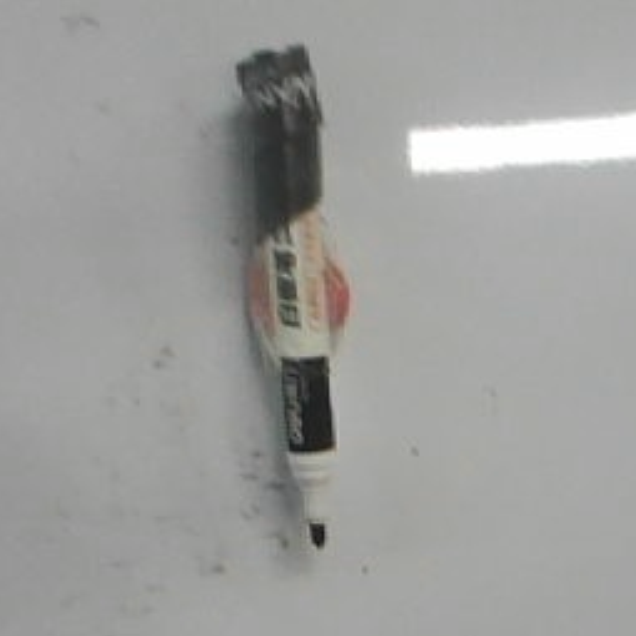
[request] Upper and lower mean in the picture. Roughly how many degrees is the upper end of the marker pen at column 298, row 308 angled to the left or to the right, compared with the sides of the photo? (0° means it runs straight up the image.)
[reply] Left by 5 degrees
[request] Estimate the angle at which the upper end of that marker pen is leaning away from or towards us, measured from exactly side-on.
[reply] Towards by 8 degrees
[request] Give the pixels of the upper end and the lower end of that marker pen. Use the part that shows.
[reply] column 276, row 47 and column 318, row 547
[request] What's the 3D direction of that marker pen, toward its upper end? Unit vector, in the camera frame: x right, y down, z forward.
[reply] x=-0.07, y=-0.99, z=-0.14
